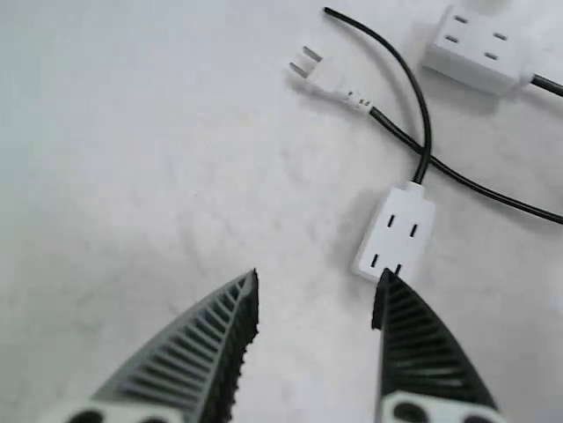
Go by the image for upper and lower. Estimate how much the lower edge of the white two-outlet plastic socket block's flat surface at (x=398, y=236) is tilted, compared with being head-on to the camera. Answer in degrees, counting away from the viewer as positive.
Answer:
0
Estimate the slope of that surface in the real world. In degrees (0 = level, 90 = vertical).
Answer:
2°
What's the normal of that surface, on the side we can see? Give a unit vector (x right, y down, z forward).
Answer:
x=-0.03, y=-0.06, z=-1.00
